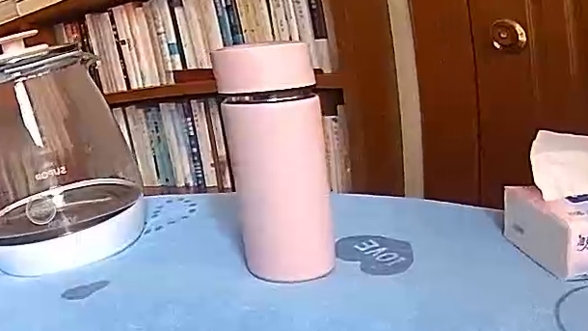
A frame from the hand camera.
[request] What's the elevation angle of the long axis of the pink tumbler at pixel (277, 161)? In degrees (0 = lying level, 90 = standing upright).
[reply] 86°
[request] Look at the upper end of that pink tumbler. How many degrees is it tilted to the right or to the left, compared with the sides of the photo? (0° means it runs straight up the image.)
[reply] to the left by 8°
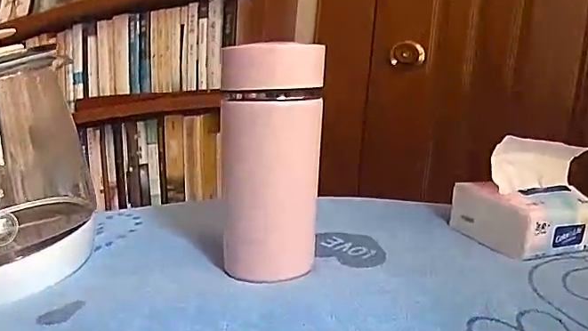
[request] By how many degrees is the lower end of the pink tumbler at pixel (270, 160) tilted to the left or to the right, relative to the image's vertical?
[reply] to the right by 1°
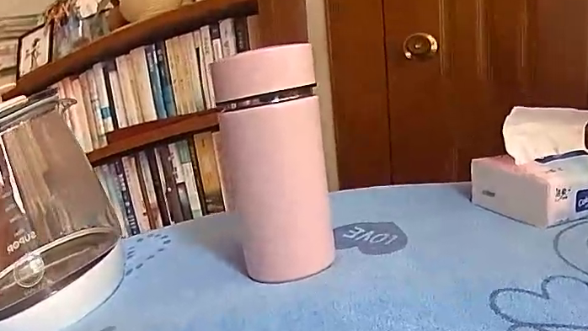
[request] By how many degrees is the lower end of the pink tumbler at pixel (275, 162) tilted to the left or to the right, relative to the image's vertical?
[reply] to the right by 10°
